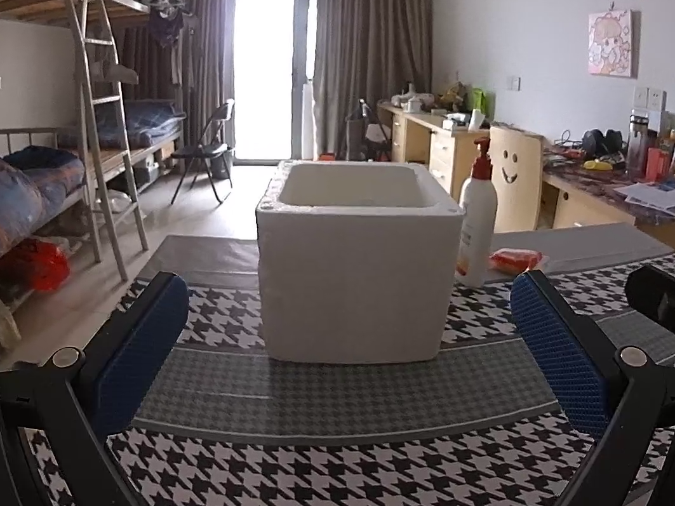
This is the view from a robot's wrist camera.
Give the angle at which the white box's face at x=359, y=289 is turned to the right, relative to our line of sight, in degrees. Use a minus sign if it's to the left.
5
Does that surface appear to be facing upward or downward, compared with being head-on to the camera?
down
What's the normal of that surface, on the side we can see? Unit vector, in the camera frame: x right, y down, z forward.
x=0.02, y=0.46, z=-0.89
